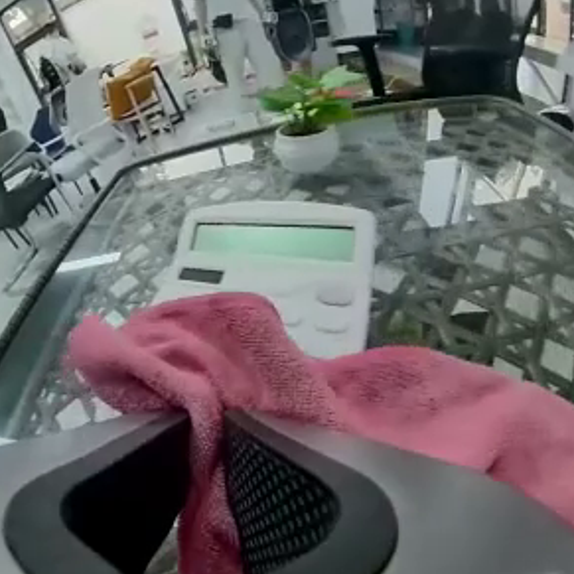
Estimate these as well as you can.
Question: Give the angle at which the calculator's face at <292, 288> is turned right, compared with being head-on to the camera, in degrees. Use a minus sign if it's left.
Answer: -9

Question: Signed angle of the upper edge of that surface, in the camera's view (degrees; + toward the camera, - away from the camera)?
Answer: -26

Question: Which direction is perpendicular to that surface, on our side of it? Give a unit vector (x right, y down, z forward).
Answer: x=-0.15, y=-0.44, z=-0.88

